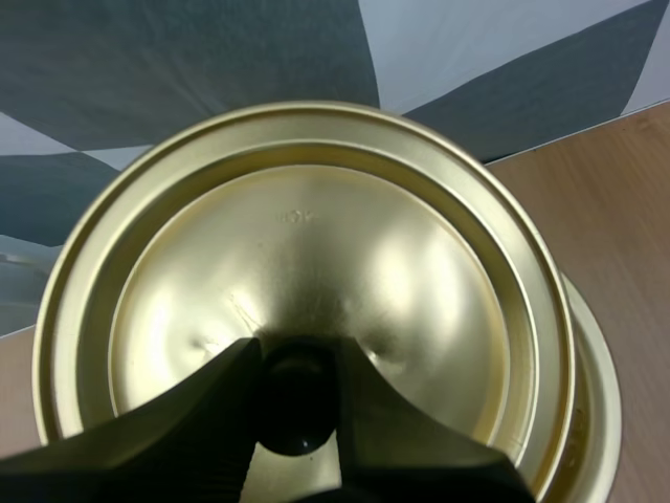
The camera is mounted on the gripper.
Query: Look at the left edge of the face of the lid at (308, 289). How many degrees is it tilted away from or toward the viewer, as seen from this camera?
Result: 6 degrees away.
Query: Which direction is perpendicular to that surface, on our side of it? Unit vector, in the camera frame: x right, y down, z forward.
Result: x=-0.04, y=-0.07, z=-1.00
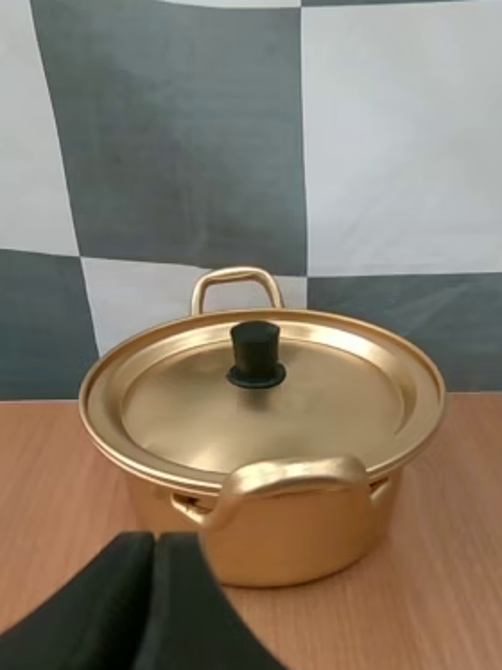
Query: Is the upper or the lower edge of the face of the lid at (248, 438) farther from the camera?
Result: Upper.
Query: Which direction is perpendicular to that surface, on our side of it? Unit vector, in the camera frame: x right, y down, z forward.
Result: x=-0.02, y=-0.91, z=-0.42
